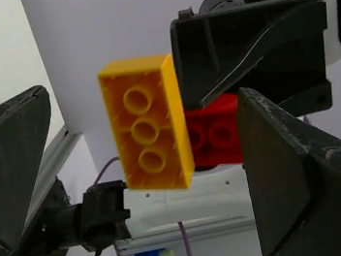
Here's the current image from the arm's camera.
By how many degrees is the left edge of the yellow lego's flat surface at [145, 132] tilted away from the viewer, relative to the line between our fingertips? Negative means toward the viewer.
11
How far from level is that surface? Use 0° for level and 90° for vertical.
81 degrees
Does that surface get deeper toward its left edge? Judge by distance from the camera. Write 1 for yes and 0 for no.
1
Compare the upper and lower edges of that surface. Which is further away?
lower
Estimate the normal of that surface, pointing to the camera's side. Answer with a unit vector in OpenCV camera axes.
[-0.17, 0.48, -0.86]
